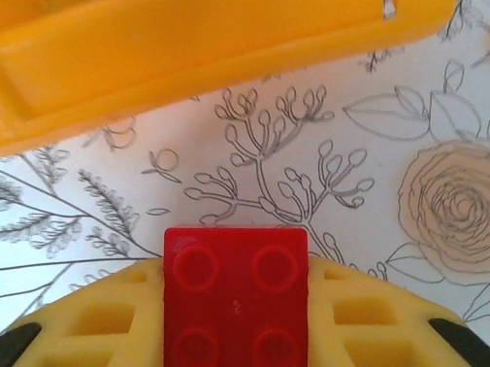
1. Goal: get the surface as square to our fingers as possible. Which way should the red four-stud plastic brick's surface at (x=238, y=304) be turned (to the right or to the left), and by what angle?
Turn it 2° to the right.
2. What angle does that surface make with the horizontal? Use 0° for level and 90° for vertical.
2°.
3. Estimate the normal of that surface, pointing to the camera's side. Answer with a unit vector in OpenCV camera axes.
[0.01, -0.07, -1.00]
